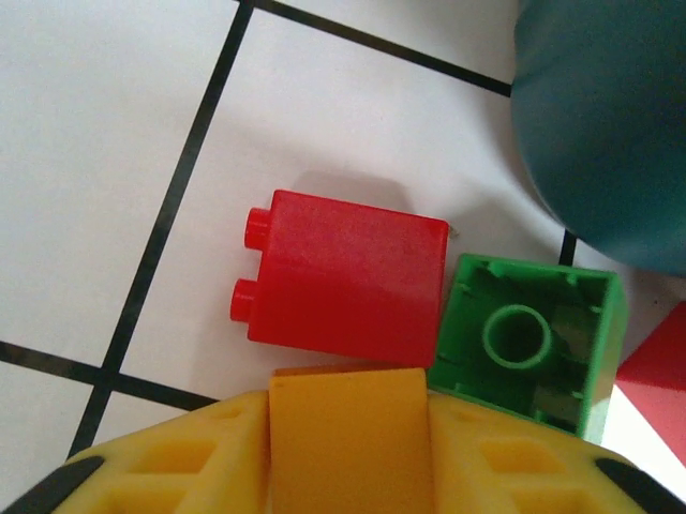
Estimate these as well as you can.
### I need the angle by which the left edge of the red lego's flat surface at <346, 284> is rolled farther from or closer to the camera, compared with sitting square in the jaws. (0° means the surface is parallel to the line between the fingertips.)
Closer by 7°

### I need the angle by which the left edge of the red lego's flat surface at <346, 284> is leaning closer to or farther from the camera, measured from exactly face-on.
Closer by 7°

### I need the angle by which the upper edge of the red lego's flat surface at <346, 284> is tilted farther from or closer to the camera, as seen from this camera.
Farther by 6°

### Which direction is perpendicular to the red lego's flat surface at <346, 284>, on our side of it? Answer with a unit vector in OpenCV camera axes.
x=0.12, y=-0.16, z=-0.98

